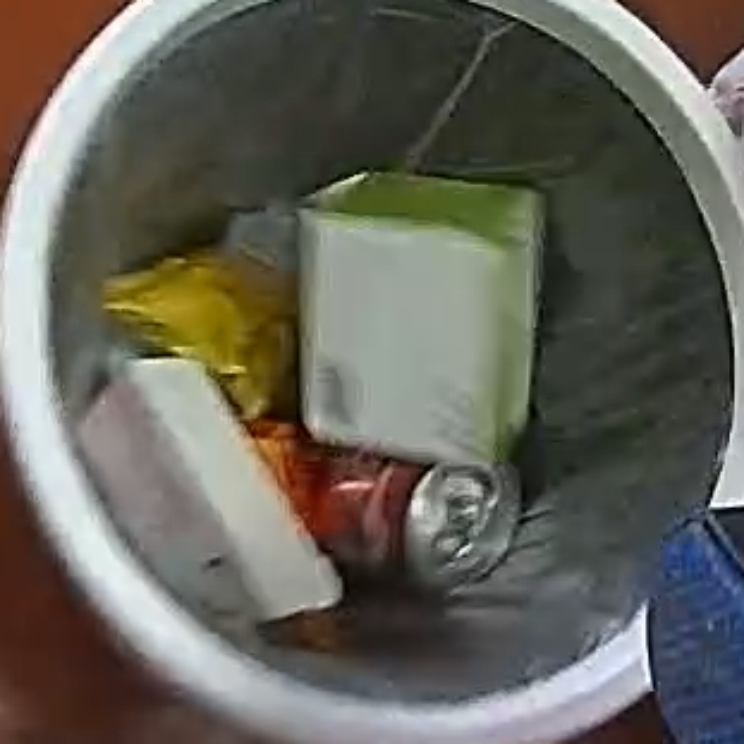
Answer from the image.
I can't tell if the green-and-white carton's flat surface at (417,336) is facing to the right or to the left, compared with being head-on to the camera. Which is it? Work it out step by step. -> Normal (right, down, forward): [-0.22, 0.33, -0.92]
Result: To the left
